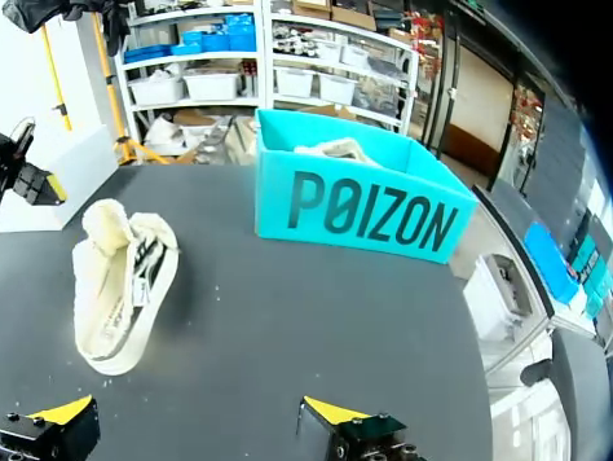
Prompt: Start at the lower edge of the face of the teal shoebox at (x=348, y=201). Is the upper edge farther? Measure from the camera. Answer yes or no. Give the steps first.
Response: Normal (right, down, forward): (0.10, 0.59, -0.80)
Result: No.

